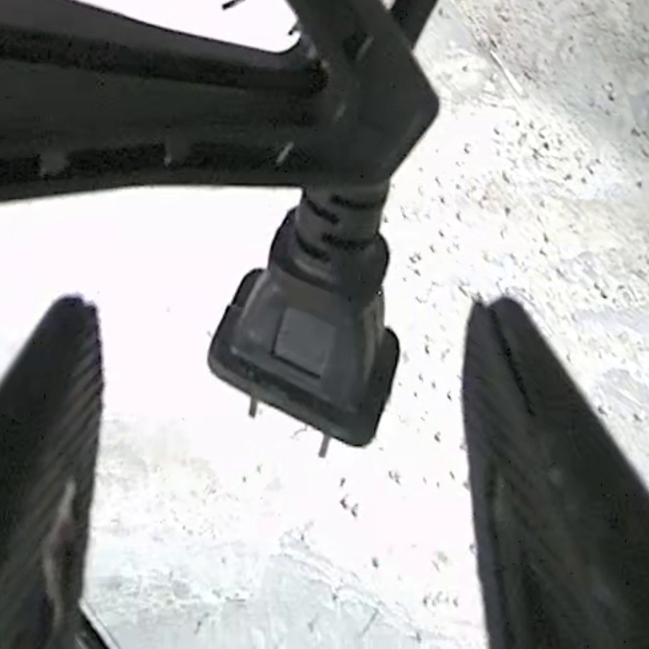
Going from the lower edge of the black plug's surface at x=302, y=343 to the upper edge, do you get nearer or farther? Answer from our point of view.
nearer
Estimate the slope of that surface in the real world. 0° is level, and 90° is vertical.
19°
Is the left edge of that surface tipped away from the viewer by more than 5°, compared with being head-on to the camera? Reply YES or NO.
YES
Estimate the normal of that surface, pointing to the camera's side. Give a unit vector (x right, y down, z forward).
x=-0.21, y=0.51, z=-0.84
